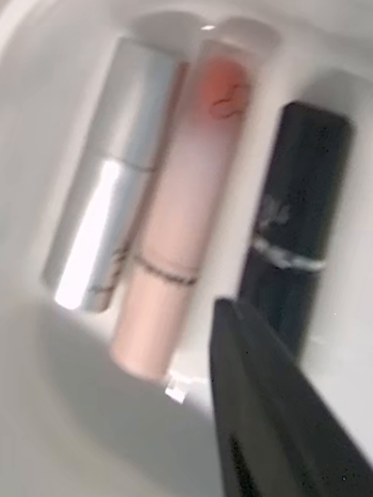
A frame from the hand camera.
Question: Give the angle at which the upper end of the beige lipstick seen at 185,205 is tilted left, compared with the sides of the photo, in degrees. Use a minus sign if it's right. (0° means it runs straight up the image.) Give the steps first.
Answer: Ends: upper 229,53; lower 135,375
Result: -16

